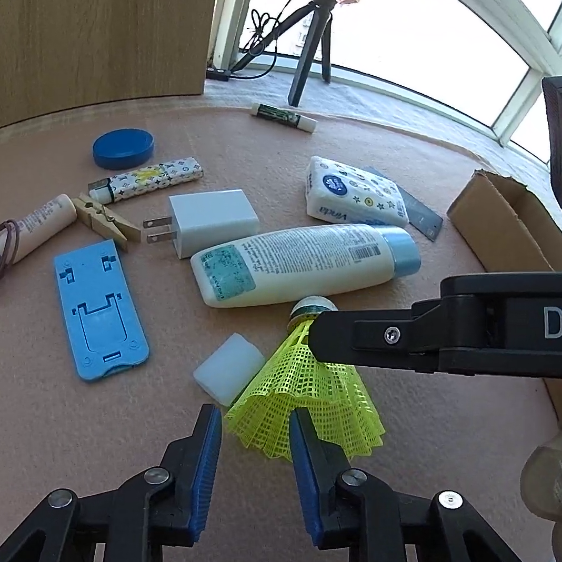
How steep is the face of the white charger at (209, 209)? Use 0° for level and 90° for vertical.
2°

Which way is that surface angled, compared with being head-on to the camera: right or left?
Right

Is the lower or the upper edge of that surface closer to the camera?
The lower edge

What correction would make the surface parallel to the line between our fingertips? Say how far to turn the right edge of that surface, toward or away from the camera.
Turn it 13° toward the camera

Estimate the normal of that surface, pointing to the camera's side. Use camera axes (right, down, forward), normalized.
(0.31, -0.57, -0.76)

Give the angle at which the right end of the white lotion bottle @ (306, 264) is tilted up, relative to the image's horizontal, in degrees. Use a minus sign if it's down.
8

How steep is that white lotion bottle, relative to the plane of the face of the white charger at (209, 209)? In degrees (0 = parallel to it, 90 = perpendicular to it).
5°

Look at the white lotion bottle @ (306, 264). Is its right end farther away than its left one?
Yes

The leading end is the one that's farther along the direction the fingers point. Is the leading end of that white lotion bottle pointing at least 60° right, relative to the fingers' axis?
Yes

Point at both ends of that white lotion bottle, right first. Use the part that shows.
(419, 250) and (194, 282)

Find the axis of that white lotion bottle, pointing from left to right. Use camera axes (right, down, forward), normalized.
(0.92, -0.16, 0.37)

